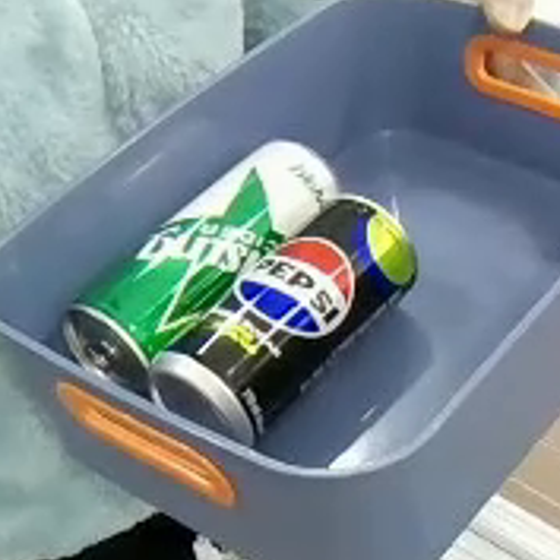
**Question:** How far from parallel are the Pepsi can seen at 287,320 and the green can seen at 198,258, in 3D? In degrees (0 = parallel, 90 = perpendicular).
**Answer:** 3 degrees

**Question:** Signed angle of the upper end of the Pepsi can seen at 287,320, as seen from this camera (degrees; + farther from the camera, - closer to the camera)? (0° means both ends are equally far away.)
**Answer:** 30

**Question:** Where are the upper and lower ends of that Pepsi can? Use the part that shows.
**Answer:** 391,214 and 186,429

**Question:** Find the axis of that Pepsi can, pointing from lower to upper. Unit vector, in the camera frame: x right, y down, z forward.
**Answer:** [0.60, -0.62, 0.51]

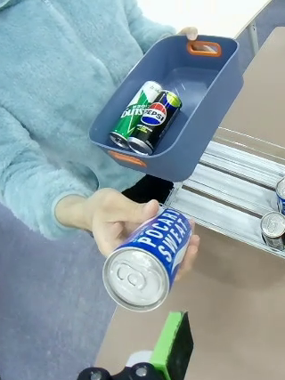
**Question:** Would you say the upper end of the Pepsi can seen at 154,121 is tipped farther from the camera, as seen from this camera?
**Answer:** yep

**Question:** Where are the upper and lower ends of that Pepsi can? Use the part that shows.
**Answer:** 173,92 and 136,151

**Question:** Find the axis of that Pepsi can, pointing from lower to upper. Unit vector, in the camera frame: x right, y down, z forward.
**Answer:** [0.45, -0.86, 0.24]

